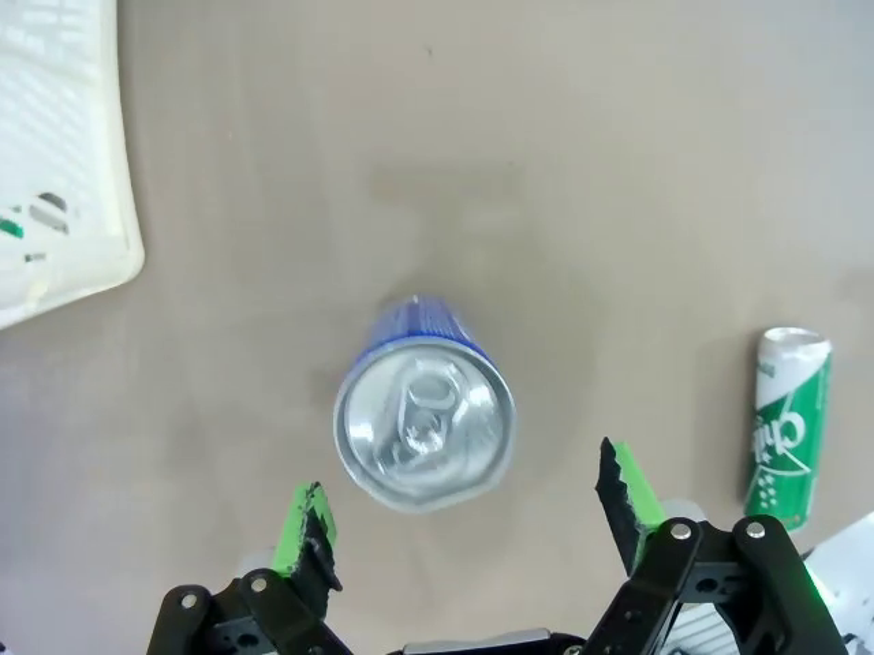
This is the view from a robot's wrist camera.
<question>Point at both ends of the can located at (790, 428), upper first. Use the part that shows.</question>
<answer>(798, 328) and (773, 528)</answer>
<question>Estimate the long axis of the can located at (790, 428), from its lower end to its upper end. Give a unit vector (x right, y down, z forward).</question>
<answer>[-0.12, -0.98, -0.17]</answer>
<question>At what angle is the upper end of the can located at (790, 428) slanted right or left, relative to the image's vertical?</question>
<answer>7° right</answer>
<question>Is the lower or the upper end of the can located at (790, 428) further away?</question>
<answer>lower</answer>
